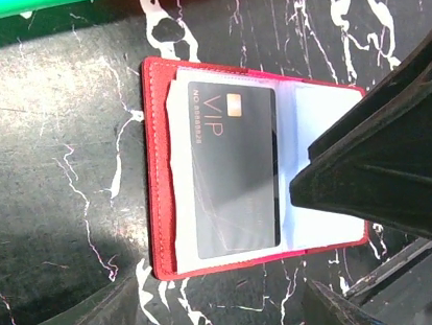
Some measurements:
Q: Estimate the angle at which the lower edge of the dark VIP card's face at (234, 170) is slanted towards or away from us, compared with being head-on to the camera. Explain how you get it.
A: Normal (right, down, forward): [0.52, -0.06, -0.85]
Result: 3 degrees towards.
